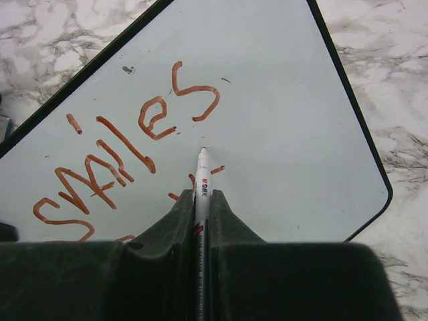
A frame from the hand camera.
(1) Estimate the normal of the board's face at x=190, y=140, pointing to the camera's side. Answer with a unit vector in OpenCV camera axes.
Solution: [0.29, 0.39, -0.88]
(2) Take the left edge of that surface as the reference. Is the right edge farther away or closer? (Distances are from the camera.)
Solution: farther away
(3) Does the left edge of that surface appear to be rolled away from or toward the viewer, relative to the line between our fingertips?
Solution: toward
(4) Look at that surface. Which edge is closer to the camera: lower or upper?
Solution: upper
